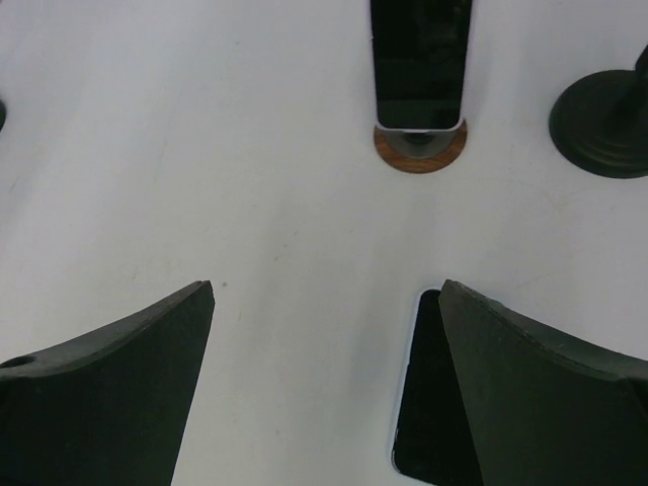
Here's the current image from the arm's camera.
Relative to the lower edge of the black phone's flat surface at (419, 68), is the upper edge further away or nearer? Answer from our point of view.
nearer

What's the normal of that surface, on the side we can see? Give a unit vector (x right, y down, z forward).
[-0.21, 0.78, -0.59]

